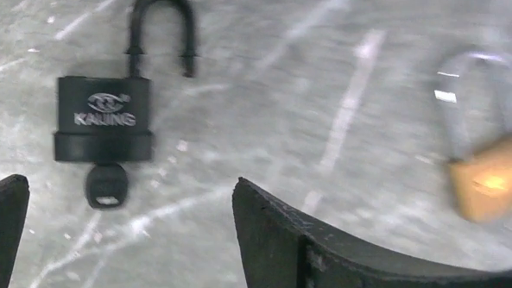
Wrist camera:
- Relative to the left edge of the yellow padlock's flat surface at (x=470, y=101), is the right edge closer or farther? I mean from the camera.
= farther
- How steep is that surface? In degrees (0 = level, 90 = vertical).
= 0 deg
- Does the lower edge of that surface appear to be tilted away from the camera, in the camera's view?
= yes
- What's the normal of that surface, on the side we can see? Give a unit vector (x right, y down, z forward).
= x=0.37, y=0.21, z=-0.91
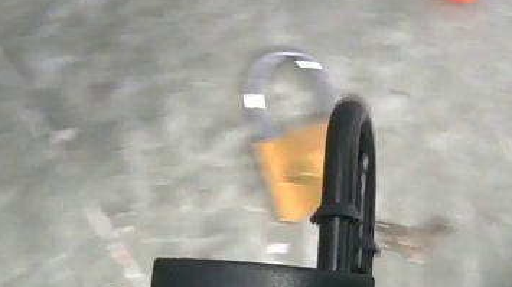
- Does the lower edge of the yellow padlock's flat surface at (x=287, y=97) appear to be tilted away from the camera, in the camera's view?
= no
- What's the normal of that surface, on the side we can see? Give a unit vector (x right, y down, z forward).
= x=0.38, y=-0.15, z=-0.91
